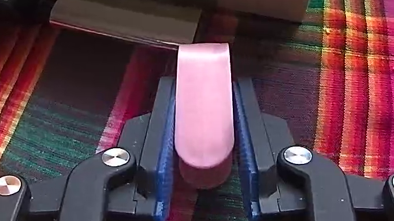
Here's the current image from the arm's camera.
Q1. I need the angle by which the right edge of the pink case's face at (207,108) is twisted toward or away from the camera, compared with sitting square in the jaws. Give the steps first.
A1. Normal (right, down, forward): x=0.00, y=-0.40, z=-0.92
Line between the fingertips: x=1.00, y=0.00, z=-0.01
Result: 0 degrees

